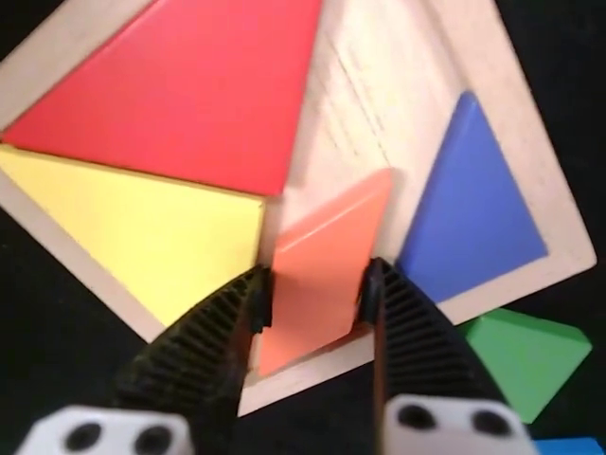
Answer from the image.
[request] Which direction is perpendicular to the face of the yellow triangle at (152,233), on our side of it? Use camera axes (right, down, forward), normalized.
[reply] x=-0.03, y=0.52, z=-0.86
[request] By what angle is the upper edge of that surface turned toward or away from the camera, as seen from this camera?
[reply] toward by 34°
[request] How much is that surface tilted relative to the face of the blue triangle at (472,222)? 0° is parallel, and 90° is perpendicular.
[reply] 3°
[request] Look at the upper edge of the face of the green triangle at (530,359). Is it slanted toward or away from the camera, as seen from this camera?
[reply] toward
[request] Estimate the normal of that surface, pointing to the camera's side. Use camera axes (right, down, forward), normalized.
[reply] x=-0.02, y=0.48, z=-0.88
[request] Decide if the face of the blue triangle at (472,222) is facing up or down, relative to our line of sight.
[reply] down
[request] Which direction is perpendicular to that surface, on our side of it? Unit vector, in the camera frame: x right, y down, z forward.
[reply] x=-0.05, y=0.48, z=-0.88
